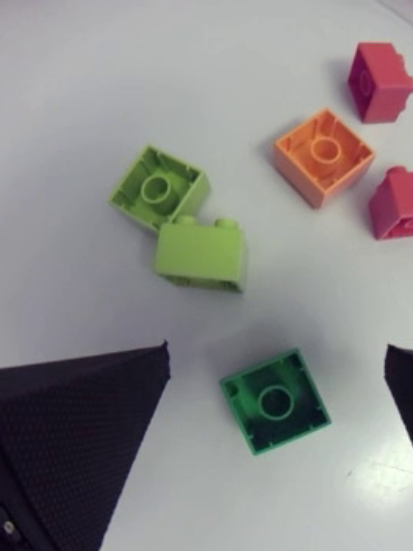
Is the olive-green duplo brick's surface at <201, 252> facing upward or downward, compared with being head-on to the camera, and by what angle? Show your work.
Normal (right, down, forward): (-0.18, -0.16, -0.97)
Result: 13° up
